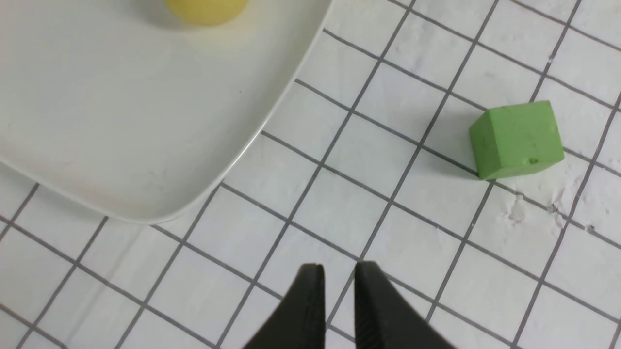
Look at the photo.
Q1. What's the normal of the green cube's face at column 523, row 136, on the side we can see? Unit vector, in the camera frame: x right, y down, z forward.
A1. [-0.05, -0.24, -0.97]

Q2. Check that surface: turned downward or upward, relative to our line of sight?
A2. Up.

